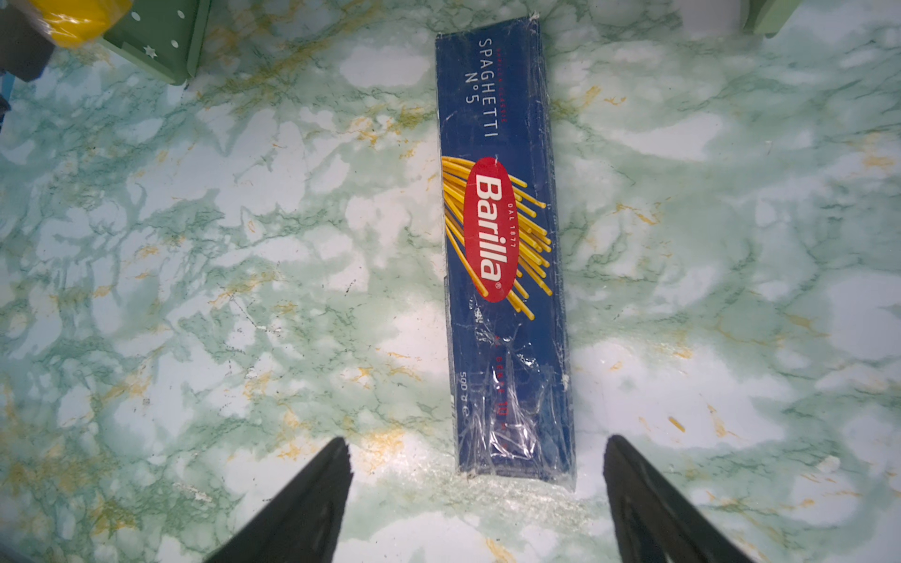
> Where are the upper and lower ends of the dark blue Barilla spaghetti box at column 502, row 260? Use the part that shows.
column 488, row 23 and column 517, row 487
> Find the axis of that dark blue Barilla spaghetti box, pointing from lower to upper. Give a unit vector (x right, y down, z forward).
x=-0.04, y=-0.99, z=0.15
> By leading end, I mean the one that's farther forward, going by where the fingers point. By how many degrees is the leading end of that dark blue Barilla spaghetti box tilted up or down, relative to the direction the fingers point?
up by 54°
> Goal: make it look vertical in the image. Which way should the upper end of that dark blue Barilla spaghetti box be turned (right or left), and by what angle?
turn it right by 4°
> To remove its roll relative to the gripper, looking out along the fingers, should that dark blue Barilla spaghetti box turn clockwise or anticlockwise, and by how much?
turn it clockwise by 3°
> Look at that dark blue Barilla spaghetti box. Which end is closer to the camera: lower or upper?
the lower end
